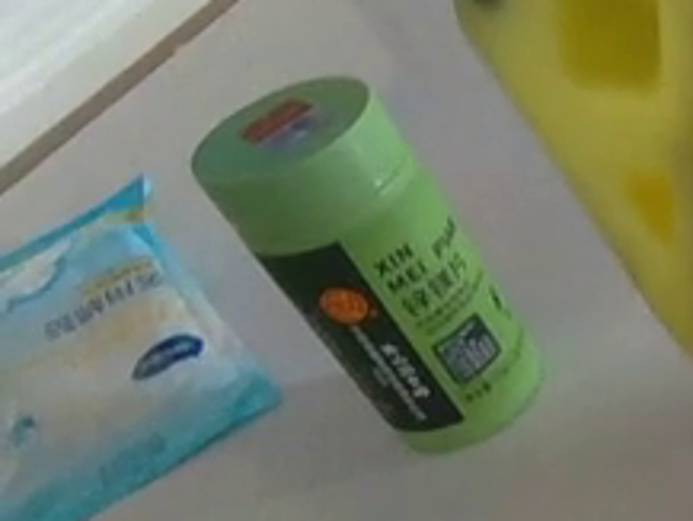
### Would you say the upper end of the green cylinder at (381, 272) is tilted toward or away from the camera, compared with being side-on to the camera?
Toward

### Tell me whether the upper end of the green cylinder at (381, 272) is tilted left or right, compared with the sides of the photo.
Left

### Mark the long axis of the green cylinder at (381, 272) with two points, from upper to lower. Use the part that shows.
(259, 99) and (494, 431)

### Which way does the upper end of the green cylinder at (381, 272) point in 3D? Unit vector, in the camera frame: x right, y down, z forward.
[-0.48, -0.75, -0.44]

